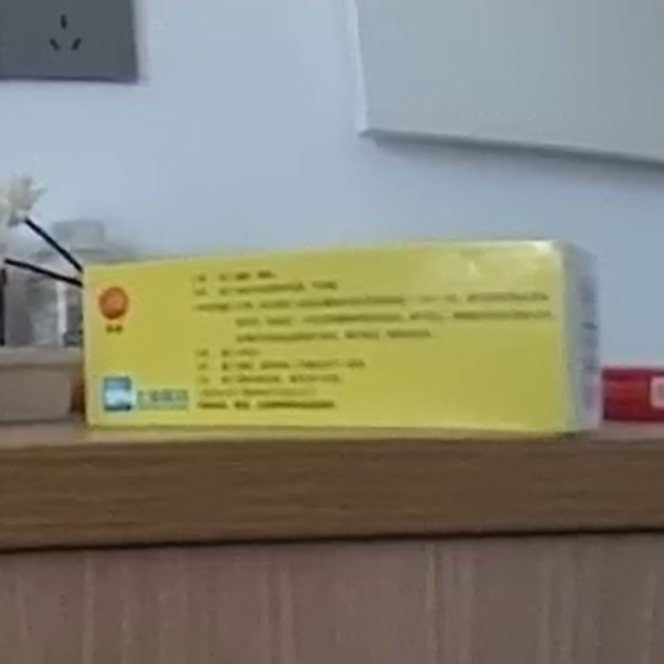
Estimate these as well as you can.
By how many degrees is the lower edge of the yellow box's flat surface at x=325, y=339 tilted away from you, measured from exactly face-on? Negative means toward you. -2
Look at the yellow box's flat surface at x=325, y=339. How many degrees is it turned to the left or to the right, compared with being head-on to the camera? Left by 25 deg.
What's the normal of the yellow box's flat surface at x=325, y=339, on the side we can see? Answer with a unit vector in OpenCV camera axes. [-0.42, -0.04, -0.91]
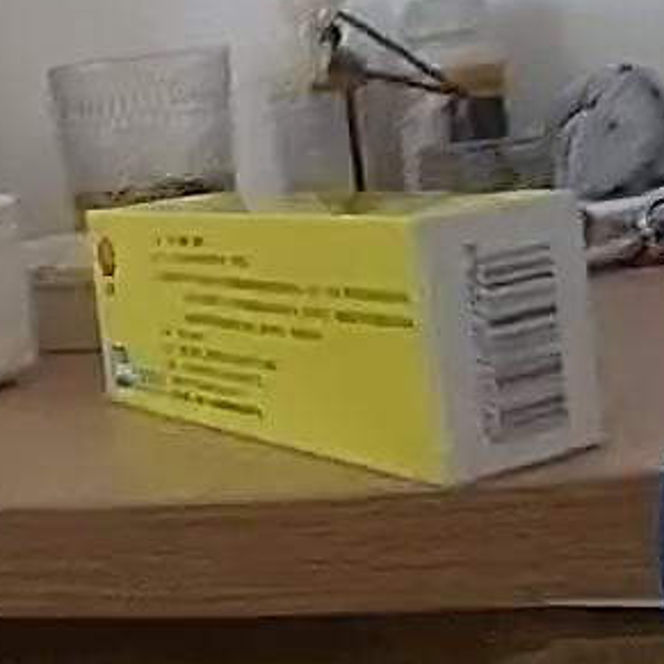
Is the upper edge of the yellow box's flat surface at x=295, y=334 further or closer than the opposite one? Closer.
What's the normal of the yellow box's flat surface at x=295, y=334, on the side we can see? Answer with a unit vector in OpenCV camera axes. [-0.85, 0.18, -0.50]
